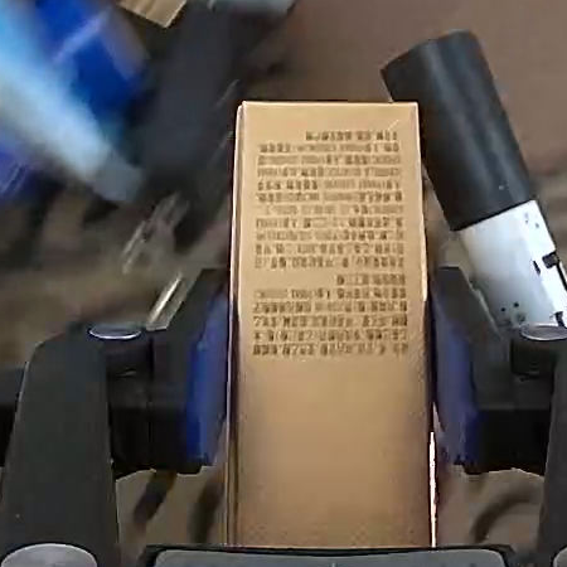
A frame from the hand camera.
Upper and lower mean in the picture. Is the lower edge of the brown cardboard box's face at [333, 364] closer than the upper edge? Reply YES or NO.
YES
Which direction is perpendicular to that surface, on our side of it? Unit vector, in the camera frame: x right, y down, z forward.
x=-0.02, y=-0.29, z=-0.96
